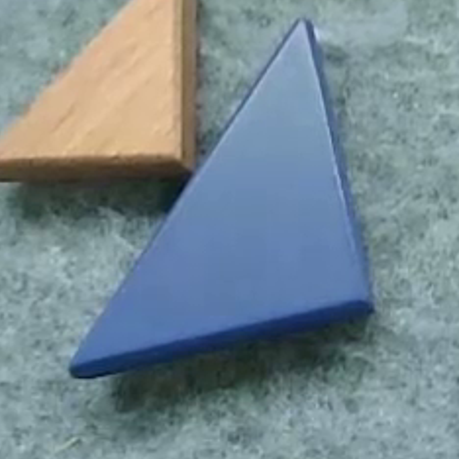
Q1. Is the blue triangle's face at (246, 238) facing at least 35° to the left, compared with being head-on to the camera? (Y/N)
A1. N

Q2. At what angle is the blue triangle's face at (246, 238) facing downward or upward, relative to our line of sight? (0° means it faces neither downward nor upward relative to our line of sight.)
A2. upward by 19°

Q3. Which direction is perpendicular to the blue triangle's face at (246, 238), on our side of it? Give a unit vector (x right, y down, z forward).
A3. x=-0.29, y=-0.32, z=-0.90

